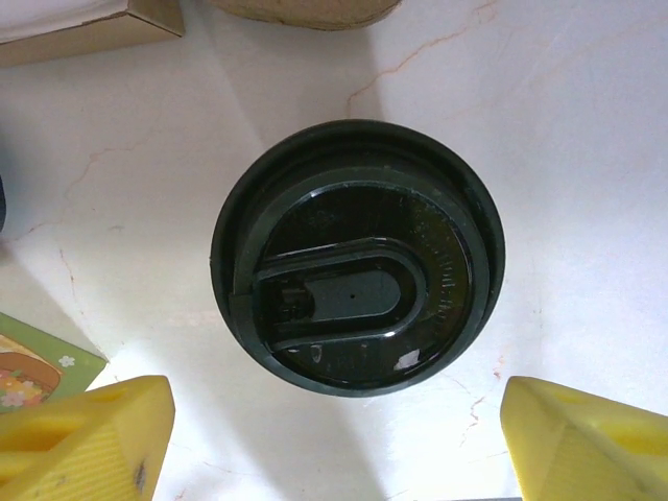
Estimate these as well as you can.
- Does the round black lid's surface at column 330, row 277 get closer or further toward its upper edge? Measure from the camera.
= closer
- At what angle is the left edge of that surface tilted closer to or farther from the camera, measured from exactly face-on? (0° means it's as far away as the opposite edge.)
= 5° closer to the camera
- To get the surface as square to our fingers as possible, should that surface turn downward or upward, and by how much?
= 0°
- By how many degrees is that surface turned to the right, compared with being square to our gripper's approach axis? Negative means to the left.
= 5
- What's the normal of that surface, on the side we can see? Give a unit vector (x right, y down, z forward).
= x=0.09, y=0.45, z=-0.89
